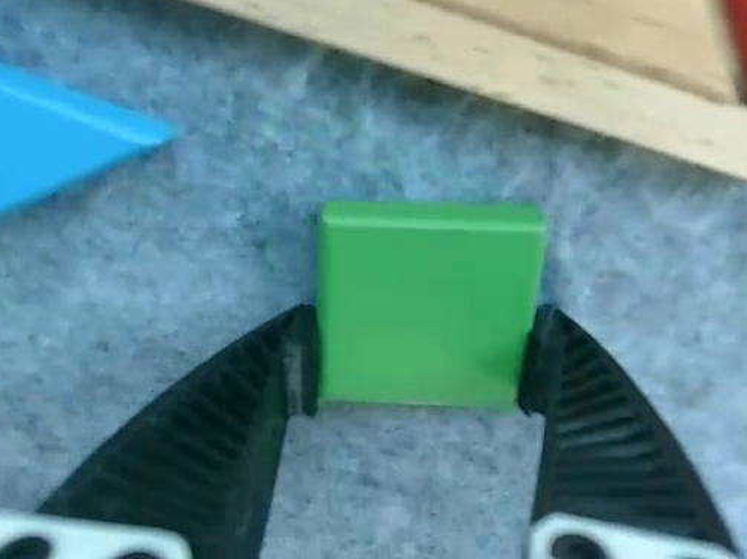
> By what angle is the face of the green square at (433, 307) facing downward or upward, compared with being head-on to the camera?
34° down.
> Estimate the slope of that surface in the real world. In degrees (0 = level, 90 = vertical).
2°.
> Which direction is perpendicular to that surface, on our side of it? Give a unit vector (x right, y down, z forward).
x=-0.02, y=0.52, z=-0.86
